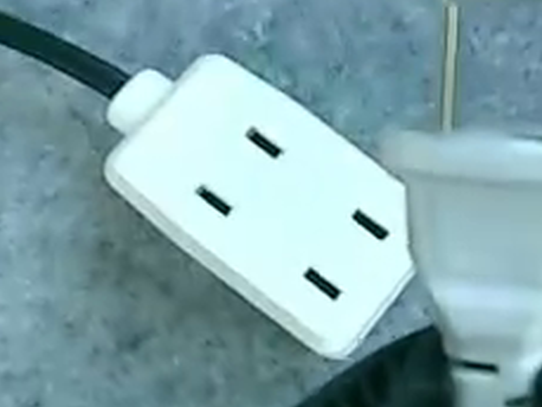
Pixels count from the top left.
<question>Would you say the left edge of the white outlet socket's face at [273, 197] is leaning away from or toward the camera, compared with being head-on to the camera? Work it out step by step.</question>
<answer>Normal (right, down, forward): x=-0.14, y=-0.22, z=-0.96
Result: away</answer>
